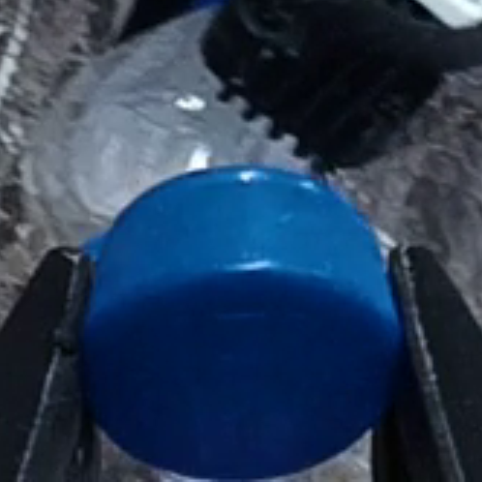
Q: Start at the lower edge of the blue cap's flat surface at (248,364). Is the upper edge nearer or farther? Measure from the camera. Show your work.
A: Normal (right, down, forward): x=0.01, y=0.50, z=-0.87
Result: Nearer.
